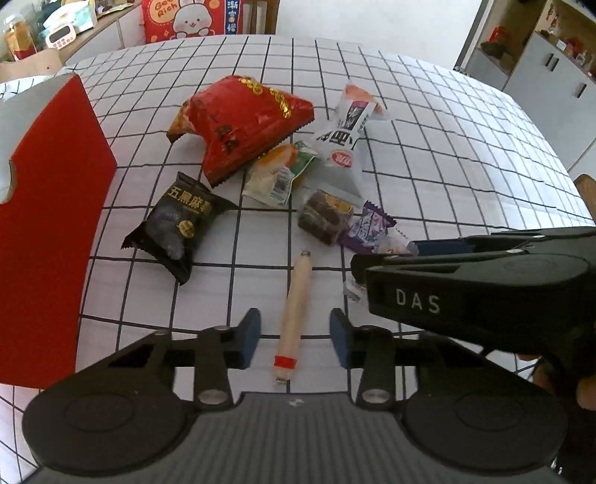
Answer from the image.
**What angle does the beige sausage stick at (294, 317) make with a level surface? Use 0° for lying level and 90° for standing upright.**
1 degree

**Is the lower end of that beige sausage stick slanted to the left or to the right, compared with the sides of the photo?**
left

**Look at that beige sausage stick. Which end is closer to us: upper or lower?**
lower

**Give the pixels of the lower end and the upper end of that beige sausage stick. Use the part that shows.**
(282, 383) and (305, 251)

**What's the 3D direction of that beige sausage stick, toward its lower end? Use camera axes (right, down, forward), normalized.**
x=-0.16, y=0.86, z=-0.49

